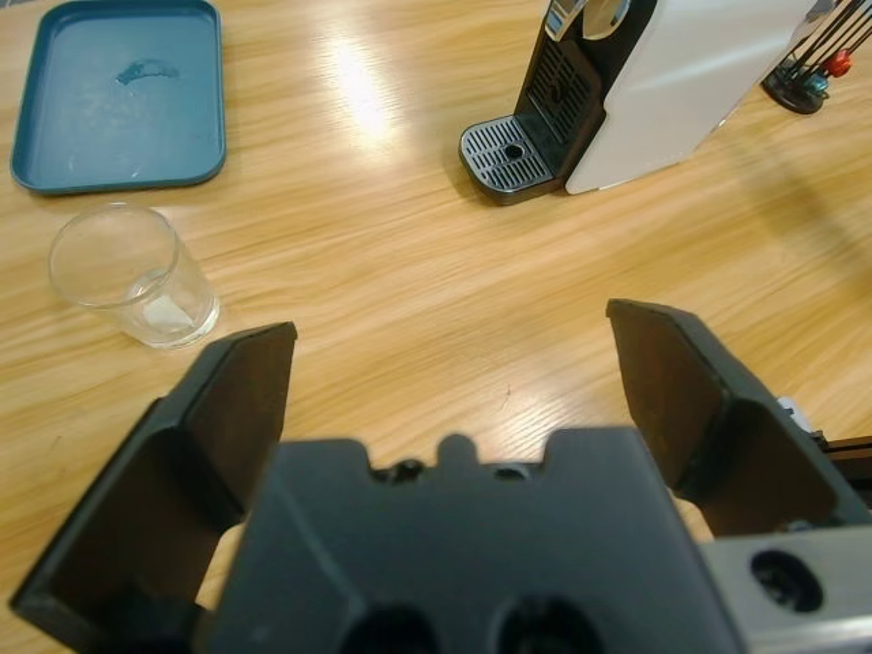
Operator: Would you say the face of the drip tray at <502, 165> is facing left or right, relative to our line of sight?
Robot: Right.
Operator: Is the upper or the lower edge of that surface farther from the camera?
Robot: The upper edge.
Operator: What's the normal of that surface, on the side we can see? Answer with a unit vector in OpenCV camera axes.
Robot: (0.15, -0.35, -0.92)
